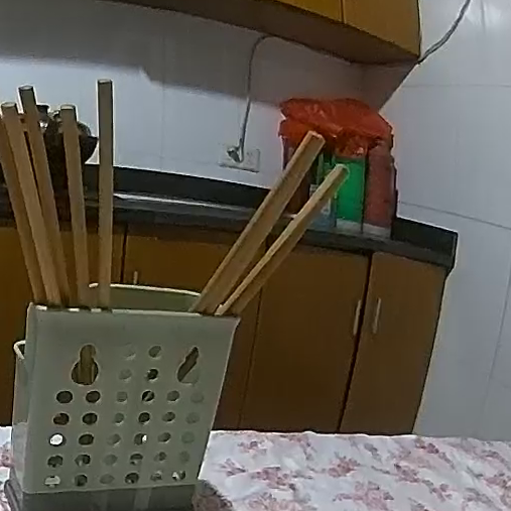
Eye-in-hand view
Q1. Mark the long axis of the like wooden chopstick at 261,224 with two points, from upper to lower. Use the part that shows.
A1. 318,134 and 201,313

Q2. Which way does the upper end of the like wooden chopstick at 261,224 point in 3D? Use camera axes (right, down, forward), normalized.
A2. (0.57, -0.80, -0.17)

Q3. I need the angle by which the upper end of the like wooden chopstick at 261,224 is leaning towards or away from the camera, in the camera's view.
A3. 7 degrees towards

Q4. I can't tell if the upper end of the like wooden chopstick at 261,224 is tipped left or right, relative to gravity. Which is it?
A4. right

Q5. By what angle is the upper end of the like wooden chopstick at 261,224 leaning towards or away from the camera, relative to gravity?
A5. 6 degrees towards

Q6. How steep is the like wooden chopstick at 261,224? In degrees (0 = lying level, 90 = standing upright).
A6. 64 degrees

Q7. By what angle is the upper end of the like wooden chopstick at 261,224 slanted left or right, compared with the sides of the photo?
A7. 33 degrees right

